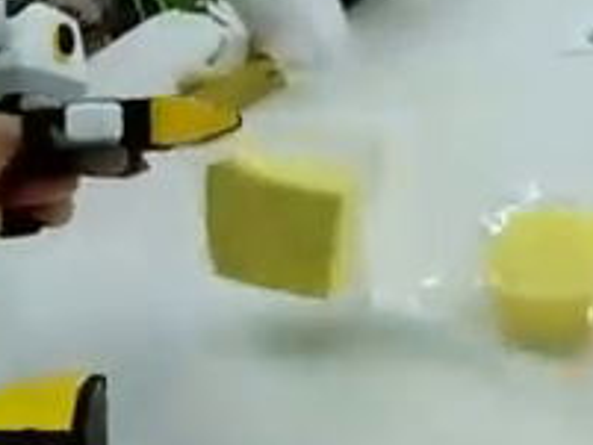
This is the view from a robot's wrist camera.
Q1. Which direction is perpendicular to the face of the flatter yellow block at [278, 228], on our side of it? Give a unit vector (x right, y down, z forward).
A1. (-0.42, 0.30, -0.86)

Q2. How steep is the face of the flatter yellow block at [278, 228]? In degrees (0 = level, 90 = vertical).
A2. 67°.

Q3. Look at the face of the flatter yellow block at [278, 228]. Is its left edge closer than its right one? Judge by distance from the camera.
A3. No.

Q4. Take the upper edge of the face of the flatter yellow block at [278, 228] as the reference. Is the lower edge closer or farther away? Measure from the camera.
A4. Farther away.

